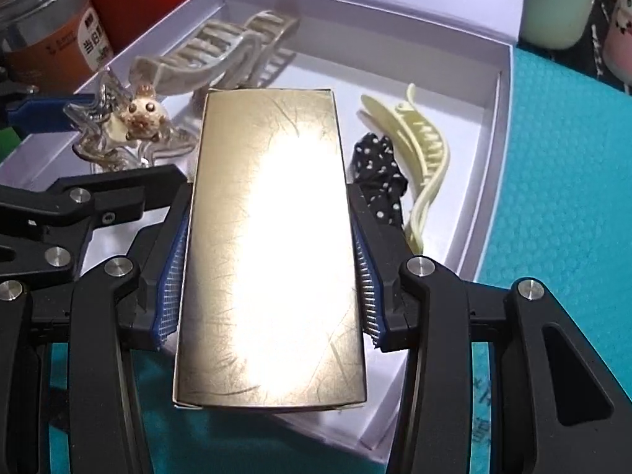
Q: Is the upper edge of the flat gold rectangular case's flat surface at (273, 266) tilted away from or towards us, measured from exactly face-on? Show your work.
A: Normal (right, down, forward): (0.05, -0.34, -0.94)
Result: away from us
